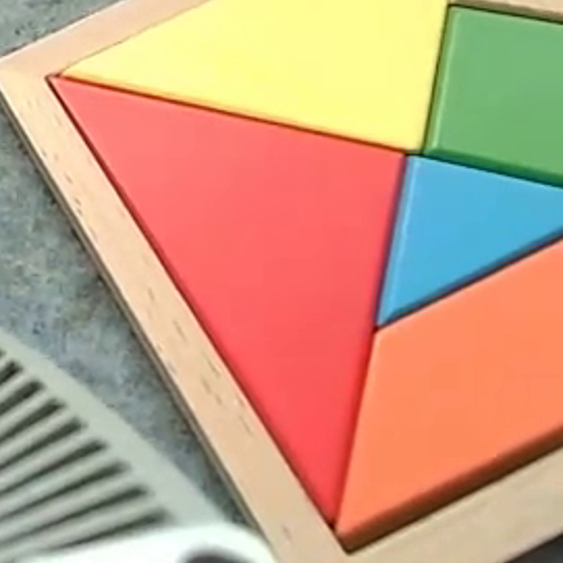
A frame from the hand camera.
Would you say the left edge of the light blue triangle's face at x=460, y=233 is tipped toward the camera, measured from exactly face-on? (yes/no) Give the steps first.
Normal (right, down, forward): x=0.14, y=-0.36, z=-0.92
Result: yes
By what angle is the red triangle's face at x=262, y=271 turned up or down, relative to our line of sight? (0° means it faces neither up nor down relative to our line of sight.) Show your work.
Normal (right, down, forward): x=0.14, y=-0.36, z=-0.92
Result: 22 degrees up
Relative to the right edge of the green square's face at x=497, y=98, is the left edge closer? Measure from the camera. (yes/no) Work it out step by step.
Normal (right, down, forward): x=0.15, y=-0.38, z=-0.91
Result: yes
